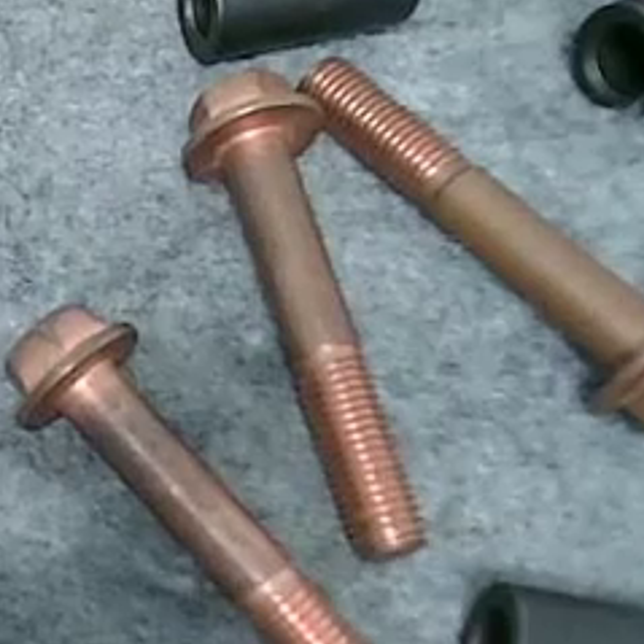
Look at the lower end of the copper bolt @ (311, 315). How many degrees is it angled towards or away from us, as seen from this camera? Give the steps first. Ends: lower (392, 557); upper (231, 76)
Axis, upper to lower (right, down, forward): x=0.29, y=0.89, z=-0.35
Result: 22° towards us
